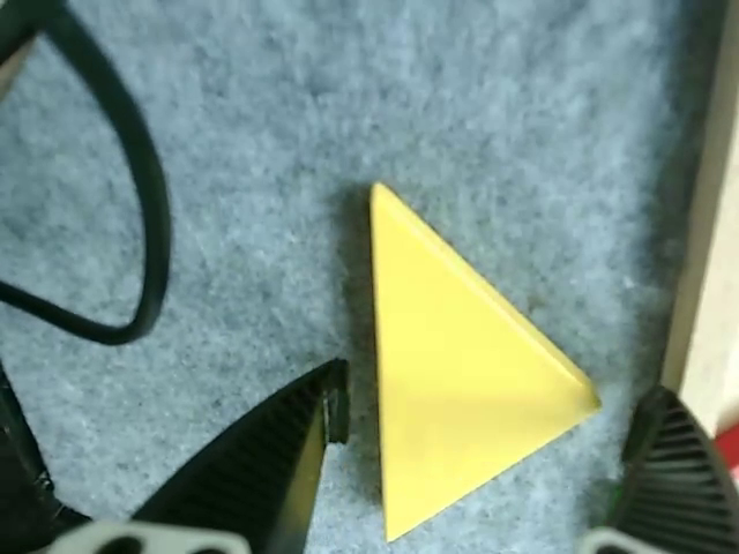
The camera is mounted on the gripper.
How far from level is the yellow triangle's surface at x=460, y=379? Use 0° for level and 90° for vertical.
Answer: 2 degrees
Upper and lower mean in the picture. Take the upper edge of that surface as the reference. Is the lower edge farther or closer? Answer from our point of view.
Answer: Farther
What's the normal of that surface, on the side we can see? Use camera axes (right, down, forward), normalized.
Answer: (-0.09, 0.44, -0.89)
